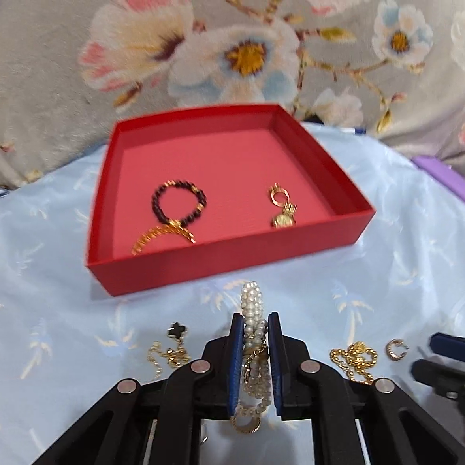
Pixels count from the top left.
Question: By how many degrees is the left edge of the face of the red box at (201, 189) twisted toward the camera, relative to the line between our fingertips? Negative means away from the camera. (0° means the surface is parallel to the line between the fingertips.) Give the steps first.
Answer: Normal (right, down, forward): [0.04, -0.63, -0.78]
Line between the fingertips: [1.00, 0.00, -0.08]
Result: 6

